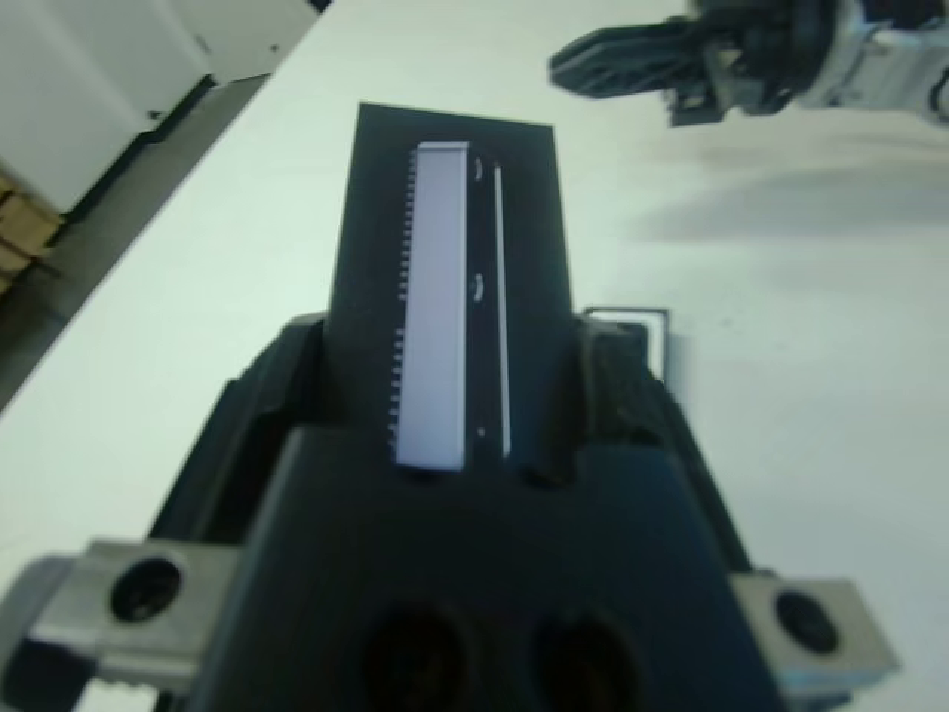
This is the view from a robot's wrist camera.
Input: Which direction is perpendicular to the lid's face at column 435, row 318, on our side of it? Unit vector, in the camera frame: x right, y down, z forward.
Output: (0.09, -0.40, -0.91)
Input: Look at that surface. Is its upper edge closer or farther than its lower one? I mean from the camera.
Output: Farther
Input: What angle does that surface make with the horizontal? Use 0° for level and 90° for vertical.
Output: 19 deg
